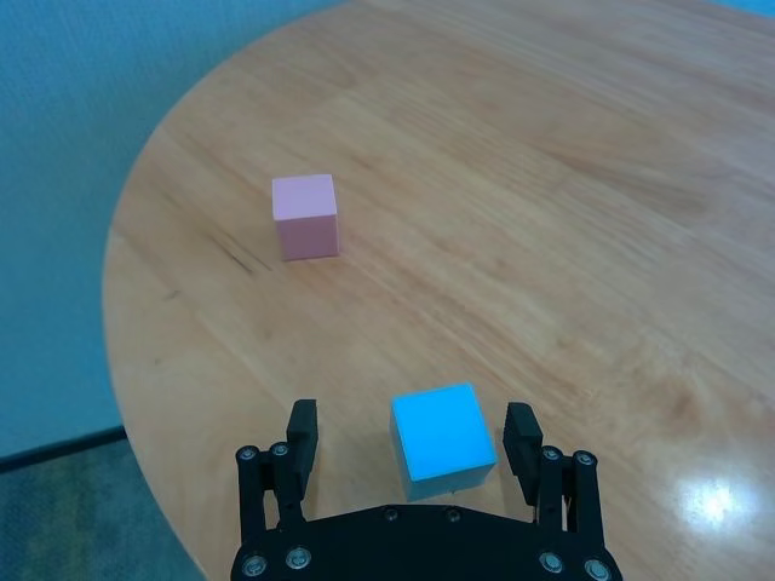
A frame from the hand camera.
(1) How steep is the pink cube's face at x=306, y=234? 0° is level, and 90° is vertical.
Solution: 89°
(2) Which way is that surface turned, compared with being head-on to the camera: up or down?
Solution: Down
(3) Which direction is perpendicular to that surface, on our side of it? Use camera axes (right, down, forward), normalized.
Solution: [0.17, 0.78, -0.60]
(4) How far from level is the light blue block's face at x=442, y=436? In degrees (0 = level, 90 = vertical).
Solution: 1°
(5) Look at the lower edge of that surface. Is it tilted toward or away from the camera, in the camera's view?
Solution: Toward
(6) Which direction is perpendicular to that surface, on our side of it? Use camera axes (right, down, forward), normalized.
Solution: [0.02, -0.59, -0.81]
